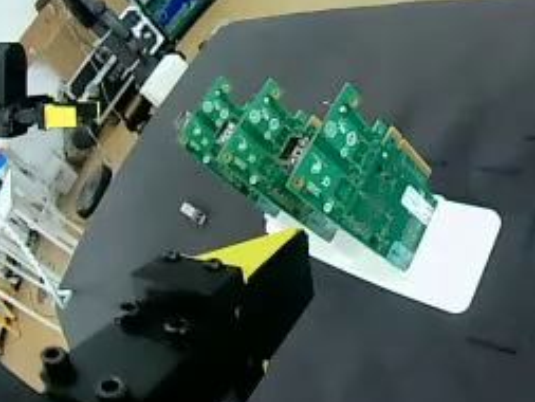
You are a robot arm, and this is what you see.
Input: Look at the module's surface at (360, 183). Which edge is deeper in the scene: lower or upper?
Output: Lower.
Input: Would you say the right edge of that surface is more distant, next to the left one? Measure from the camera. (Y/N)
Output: Y
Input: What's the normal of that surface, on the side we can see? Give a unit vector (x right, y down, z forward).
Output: x=0.54, y=0.22, z=-0.81
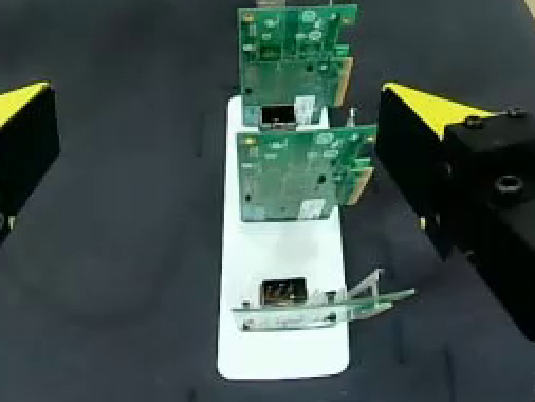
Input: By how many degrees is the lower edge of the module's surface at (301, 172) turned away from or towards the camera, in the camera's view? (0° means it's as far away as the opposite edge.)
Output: 67 degrees away.
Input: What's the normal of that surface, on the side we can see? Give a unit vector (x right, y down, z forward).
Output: x=0.03, y=0.94, z=-0.34
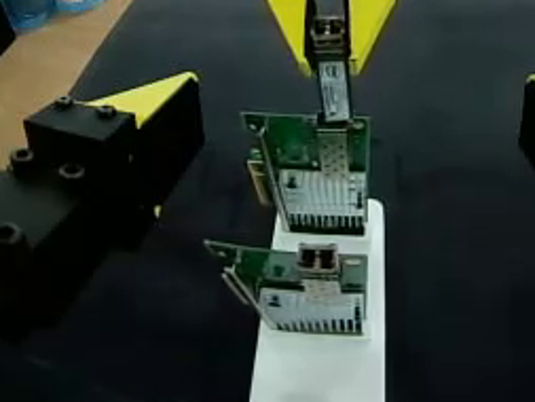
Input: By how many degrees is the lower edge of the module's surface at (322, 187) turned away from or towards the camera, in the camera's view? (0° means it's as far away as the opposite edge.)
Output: 56 degrees away.
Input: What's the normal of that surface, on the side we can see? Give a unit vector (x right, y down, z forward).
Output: x=-0.16, y=0.84, z=-0.52
